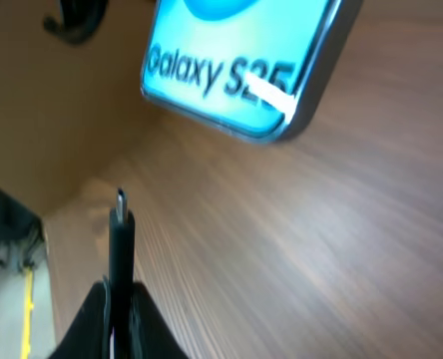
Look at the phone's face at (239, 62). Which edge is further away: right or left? The left edge
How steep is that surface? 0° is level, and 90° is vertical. 34 deg
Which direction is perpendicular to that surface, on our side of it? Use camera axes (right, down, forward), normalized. x=-0.72, y=-0.04, z=-0.69
